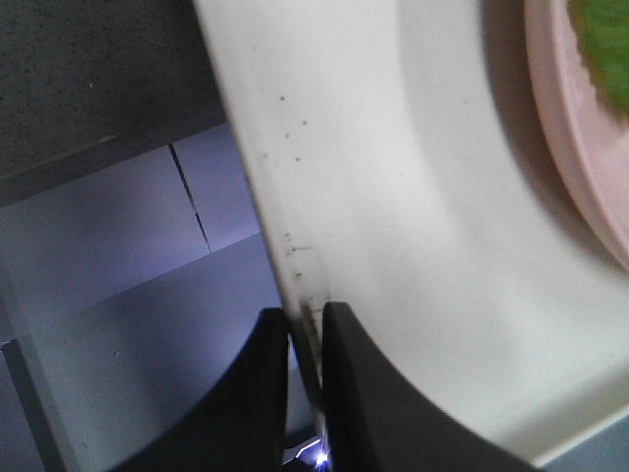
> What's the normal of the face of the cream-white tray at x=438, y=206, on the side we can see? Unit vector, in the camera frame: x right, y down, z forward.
x=0.29, y=0.08, z=-0.95
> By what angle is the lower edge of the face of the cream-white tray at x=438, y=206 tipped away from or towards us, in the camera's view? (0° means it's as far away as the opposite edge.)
away from us by 2°
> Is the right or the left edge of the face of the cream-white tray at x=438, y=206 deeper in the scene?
the right edge
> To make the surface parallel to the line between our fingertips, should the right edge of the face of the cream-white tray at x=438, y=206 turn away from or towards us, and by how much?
turn it towards us by 14°
